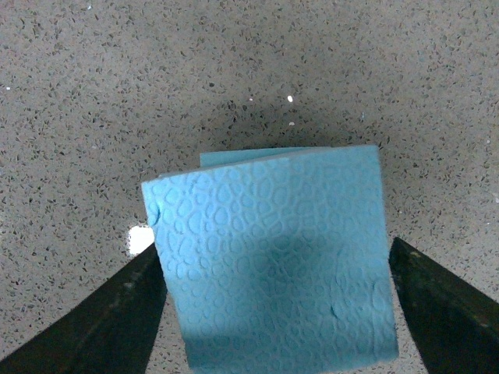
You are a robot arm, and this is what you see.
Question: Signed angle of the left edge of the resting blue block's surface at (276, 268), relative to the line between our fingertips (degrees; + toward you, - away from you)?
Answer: 1

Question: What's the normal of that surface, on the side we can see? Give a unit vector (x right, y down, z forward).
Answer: [0.04, 0.06, -1.00]

